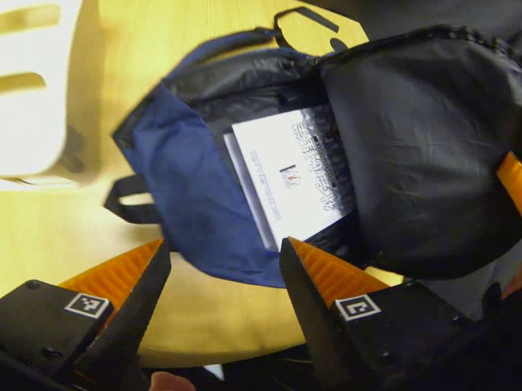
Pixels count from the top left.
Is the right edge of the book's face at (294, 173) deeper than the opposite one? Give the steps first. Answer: Normal (right, down, forward): (0.43, 0.02, -0.90)
Result: Yes
